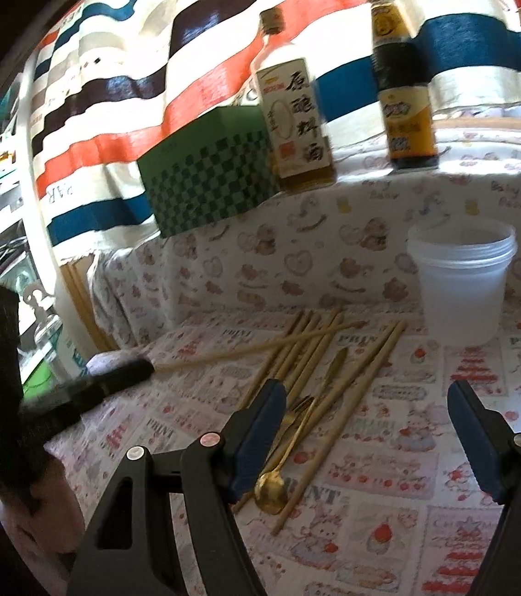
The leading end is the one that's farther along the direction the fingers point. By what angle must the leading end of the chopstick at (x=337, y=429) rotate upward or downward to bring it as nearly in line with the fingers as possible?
Turn it 22° downward.
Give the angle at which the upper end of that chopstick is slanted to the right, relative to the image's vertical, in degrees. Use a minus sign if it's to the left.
32
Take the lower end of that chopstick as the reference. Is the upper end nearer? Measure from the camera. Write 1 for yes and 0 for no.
0
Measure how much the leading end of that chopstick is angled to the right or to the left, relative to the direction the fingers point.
26° to the right.
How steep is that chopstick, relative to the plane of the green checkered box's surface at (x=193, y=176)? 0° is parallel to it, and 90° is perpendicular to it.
75°.
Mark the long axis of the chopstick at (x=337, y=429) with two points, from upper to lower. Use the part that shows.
(x=401, y=319) and (x=270, y=533)
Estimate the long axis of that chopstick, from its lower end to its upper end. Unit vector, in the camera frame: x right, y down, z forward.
[0.66, -0.52, 0.55]
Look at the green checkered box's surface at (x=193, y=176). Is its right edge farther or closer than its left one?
Closer.
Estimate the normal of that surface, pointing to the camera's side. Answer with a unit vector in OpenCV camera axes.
[-0.45, 0.57, -0.69]
